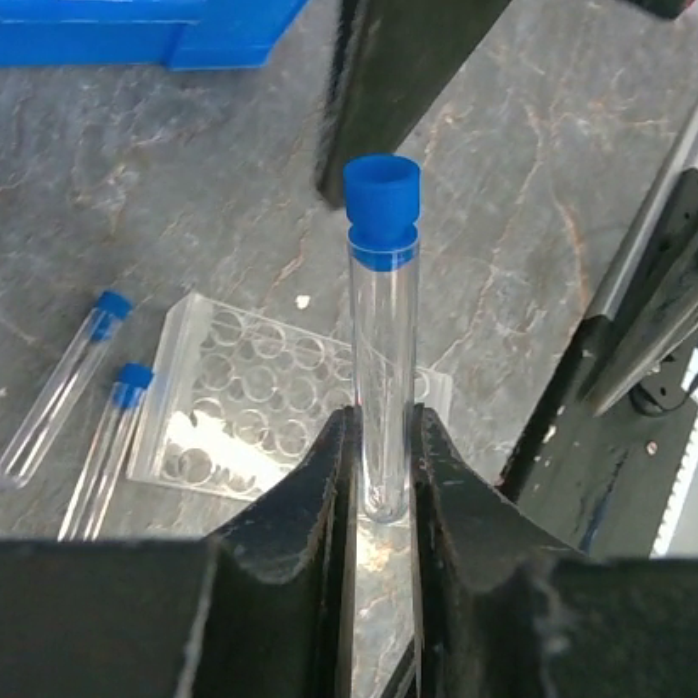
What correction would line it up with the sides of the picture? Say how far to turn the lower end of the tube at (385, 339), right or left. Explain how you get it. Ends: lower (385, 522); upper (385, 155)
Result: 0°.
